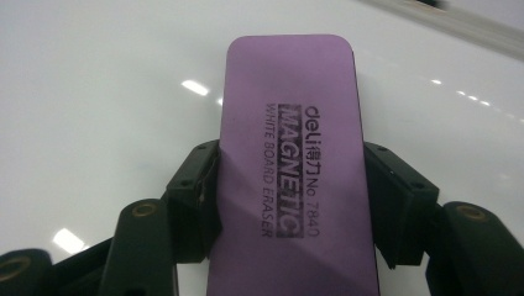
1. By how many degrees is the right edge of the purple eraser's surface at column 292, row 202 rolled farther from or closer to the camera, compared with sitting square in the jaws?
5° closer
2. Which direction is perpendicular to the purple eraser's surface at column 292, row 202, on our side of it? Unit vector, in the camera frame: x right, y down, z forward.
(-0.08, -0.27, -0.96)
